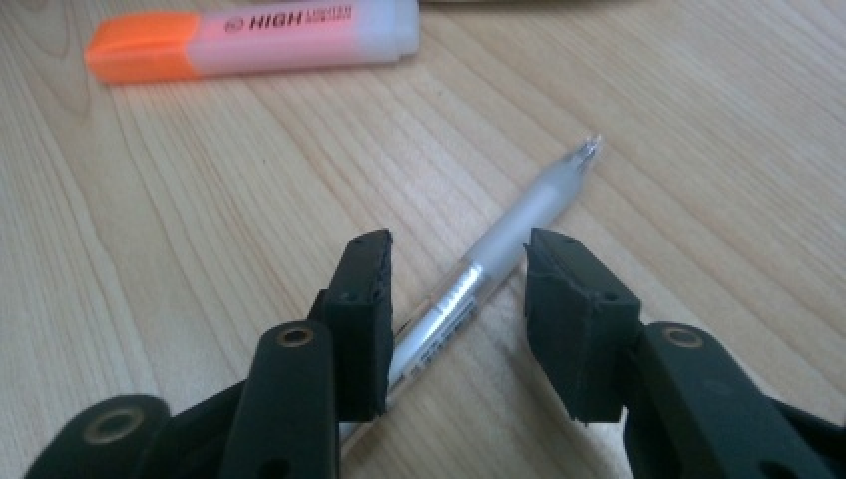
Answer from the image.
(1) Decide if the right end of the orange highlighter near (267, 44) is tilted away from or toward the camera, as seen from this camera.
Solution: toward the camera
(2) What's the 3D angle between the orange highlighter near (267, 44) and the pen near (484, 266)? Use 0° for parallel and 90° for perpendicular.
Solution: 52°
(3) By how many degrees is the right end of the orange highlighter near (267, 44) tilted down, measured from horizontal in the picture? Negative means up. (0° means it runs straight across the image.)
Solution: -3
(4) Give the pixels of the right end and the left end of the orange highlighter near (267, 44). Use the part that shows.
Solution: (419, 36) and (83, 54)
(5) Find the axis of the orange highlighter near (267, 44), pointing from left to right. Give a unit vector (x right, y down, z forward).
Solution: (0.99, 0.01, -0.12)
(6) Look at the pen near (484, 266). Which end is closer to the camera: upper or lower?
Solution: the lower end
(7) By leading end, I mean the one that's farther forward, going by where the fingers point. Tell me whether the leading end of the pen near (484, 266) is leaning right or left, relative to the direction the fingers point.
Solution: right
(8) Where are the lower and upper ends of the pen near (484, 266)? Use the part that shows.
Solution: (374, 391) and (597, 136)
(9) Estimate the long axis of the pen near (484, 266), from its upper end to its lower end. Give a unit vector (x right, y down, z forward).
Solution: (-0.66, 0.70, -0.26)
